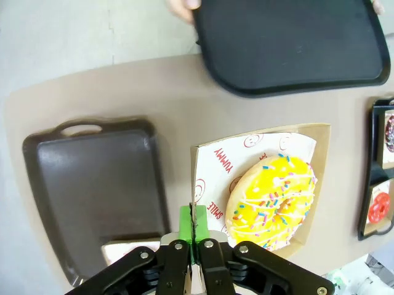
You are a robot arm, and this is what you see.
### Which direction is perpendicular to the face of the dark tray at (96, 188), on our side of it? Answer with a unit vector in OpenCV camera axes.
[0.08, 0.17, -0.98]

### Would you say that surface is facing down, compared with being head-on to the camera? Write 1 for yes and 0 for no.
1

